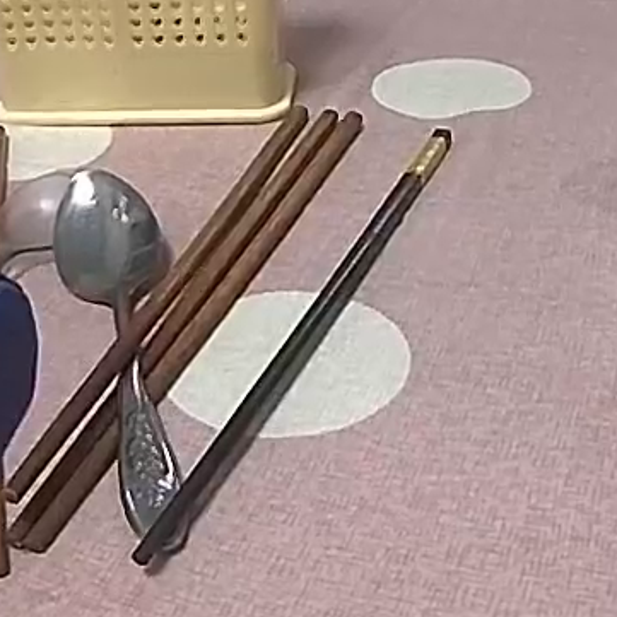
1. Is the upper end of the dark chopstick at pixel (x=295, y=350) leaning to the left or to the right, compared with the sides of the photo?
Right.
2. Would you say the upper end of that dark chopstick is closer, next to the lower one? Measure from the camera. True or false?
False.
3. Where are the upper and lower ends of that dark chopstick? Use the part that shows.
(x=448, y=130) and (x=141, y=565)
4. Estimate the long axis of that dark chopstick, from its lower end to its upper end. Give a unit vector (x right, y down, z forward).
[0.39, -0.54, 0.74]
